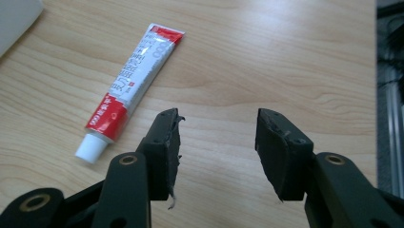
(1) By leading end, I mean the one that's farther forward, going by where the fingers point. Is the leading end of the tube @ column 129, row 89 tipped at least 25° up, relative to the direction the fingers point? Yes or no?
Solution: Yes
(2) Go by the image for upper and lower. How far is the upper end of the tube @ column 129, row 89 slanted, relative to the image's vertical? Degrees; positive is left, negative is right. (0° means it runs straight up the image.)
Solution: -33
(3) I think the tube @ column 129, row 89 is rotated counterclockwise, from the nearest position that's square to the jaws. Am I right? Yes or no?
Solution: No
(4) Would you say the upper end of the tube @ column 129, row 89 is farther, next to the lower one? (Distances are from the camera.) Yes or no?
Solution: Yes
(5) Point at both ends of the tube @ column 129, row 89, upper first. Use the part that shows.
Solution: column 171, row 22 and column 84, row 160
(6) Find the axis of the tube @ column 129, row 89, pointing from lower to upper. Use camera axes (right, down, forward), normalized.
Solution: [0.33, -0.83, 0.46]
